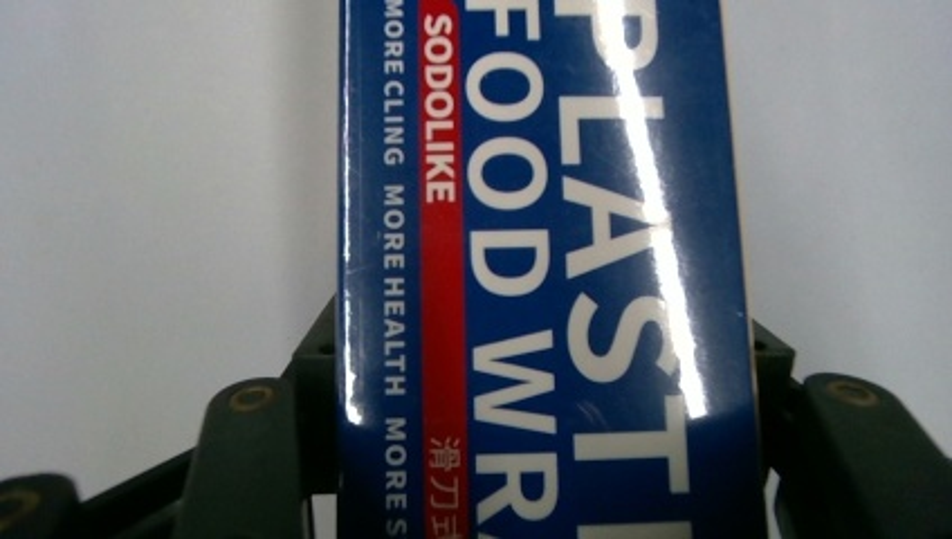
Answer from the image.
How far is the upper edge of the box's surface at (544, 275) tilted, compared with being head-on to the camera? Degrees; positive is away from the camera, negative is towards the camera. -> 5
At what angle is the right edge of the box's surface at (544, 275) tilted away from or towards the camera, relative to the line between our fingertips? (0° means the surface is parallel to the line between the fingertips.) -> 2 degrees away
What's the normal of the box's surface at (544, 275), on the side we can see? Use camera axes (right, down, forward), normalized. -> x=0.04, y=-0.09, z=-0.99
